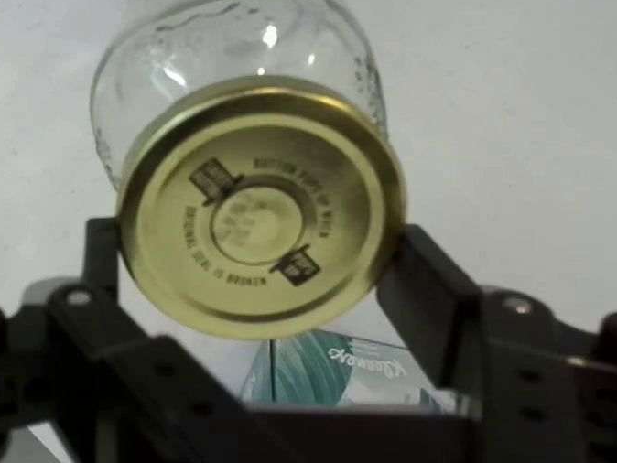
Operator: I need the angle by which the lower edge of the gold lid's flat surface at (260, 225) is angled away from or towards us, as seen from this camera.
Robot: Away by 26°
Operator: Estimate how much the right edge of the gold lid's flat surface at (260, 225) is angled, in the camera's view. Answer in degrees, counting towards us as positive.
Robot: -6
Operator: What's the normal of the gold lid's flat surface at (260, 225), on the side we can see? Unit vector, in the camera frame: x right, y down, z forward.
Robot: (0.16, 0.45, -0.88)
